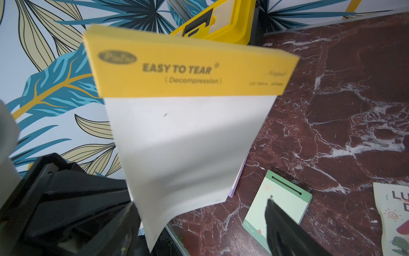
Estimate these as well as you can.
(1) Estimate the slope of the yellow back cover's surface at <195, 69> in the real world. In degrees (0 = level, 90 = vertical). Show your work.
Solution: Normal (right, down, forward): (0.28, 0.59, -0.76)
Up: (-0.60, -0.33, -0.73)
Result: 79 deg
